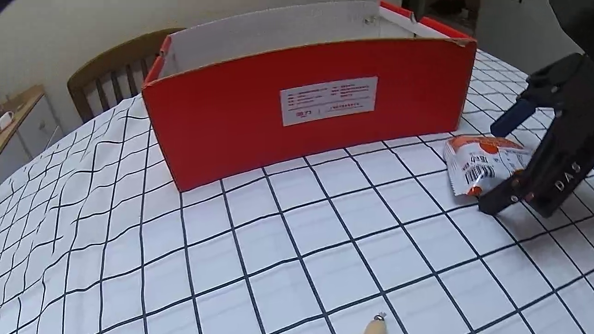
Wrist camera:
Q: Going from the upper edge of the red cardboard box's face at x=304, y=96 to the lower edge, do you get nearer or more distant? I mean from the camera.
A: More distant.
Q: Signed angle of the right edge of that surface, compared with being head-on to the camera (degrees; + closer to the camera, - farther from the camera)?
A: -16
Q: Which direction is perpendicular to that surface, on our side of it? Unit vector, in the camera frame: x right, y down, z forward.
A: [0.25, 0.60, -0.76]
